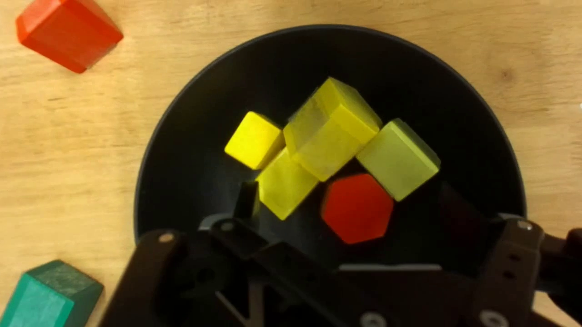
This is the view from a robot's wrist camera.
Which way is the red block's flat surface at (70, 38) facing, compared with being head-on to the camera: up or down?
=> down
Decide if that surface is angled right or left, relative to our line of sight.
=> right
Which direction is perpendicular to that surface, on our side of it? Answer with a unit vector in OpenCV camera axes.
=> x=0.54, y=0.78, z=-0.31
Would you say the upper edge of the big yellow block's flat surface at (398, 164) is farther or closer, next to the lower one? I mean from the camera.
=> closer
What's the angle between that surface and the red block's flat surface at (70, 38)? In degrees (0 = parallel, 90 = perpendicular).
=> 71°
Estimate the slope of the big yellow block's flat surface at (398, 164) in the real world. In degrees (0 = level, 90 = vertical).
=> 29°
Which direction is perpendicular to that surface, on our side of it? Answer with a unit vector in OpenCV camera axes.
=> x=-0.40, y=0.37, z=-0.84
